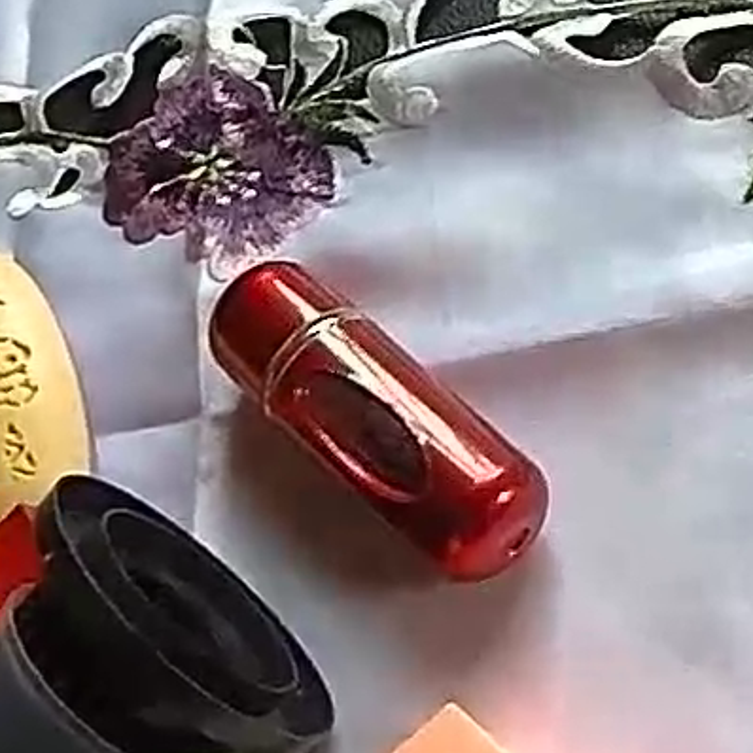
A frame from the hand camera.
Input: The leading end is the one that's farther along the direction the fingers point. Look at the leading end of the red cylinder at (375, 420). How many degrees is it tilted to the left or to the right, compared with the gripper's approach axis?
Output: 47 deg left
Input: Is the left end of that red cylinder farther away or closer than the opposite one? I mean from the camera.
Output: farther away
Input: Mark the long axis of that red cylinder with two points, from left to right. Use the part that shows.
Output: (227, 283) and (527, 552)
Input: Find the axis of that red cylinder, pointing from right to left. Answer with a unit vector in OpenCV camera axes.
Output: [-0.66, -0.58, 0.48]
